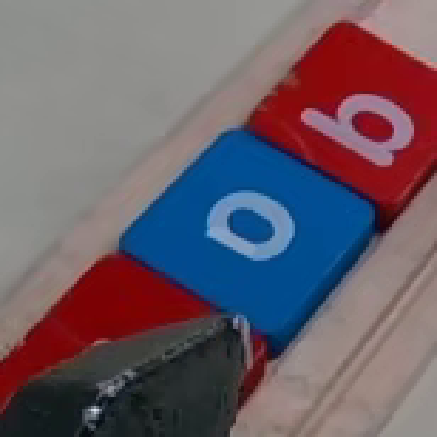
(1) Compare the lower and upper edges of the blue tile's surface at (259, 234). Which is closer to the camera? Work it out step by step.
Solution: Normal (right, down, forward): [-0.01, -0.56, -0.83]
Result: lower
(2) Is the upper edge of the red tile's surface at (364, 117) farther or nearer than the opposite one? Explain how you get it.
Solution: Normal (right, down, forward): [-0.02, -0.51, -0.86]
Result: farther
